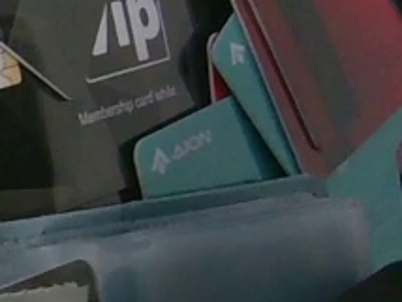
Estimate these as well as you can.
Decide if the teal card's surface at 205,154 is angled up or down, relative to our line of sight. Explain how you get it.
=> Normal (right, down, forward): (0.85, -0.14, -0.50)
Result: up
